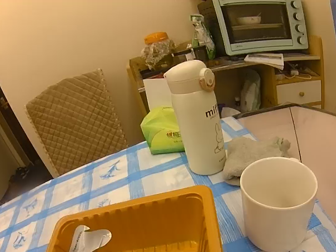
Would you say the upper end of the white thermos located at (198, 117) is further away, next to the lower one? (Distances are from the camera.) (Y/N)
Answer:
N
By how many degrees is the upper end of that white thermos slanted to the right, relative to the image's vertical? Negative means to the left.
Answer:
-13
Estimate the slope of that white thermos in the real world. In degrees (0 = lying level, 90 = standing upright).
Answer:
89 degrees
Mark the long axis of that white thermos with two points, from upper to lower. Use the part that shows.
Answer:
(183, 60) and (211, 175)
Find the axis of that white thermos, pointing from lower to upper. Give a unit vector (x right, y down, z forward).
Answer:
(-0.27, -0.89, -0.37)
